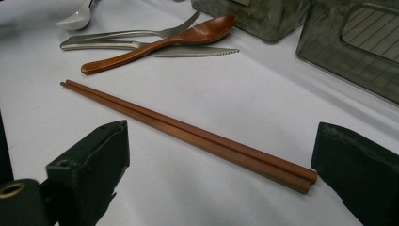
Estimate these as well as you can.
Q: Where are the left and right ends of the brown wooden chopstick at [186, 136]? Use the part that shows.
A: [62, 82] and [309, 188]
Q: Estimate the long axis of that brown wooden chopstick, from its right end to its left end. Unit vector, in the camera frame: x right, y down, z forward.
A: [-0.86, -0.32, 0.39]
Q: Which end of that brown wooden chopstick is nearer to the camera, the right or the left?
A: the right end
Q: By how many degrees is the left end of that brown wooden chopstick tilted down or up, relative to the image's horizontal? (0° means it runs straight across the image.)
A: up by 23°
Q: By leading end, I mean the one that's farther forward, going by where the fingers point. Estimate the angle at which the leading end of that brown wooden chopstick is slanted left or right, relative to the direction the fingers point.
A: left by 61°
